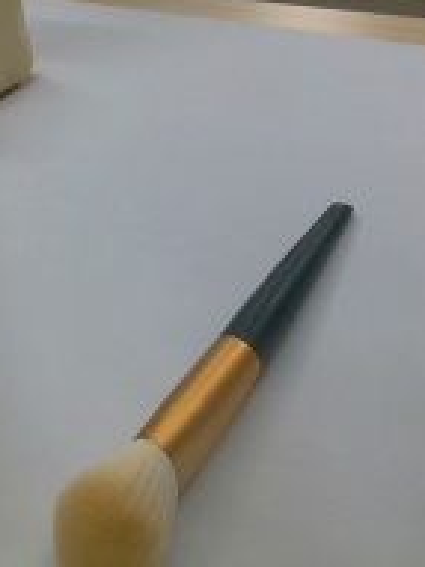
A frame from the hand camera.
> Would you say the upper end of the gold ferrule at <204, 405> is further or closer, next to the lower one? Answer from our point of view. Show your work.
Ends: upper <247, 345>; lower <159, 467>
Axis, lower to upper (right, down, forward): x=0.49, y=-0.57, z=0.66
Result: further
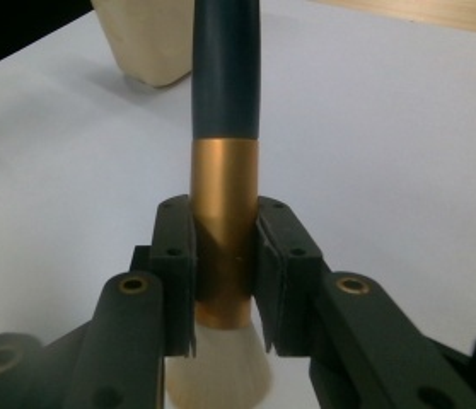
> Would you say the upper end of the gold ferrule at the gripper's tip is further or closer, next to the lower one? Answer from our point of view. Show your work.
Ends: upper <224, 138>; lower <225, 328>
Axis, lower to upper (right, down, forward): x=0.00, y=-0.98, z=-0.20
Result: closer
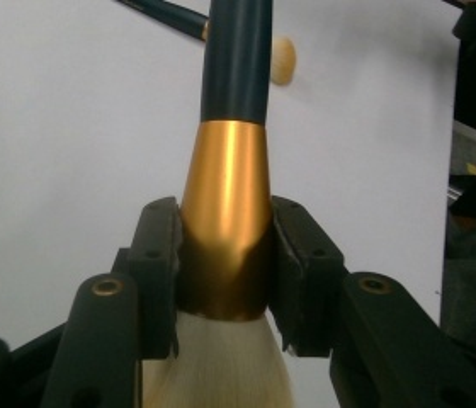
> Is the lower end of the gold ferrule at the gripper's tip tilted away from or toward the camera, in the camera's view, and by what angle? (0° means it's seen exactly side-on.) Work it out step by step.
Ends: lower <223, 320>; upper <230, 121>
Axis, upper to lower (right, down, forward): x=-0.03, y=0.99, z=-0.12
Result: 5° toward
